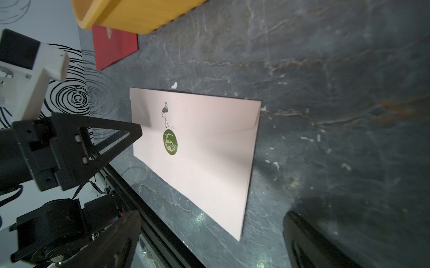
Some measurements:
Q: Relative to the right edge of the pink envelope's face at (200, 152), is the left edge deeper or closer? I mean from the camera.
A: Deeper
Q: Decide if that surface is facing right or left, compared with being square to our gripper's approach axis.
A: Left
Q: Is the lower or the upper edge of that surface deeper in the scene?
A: Lower
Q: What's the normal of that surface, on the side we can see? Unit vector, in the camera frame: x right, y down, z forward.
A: [-0.65, 0.15, -0.74]
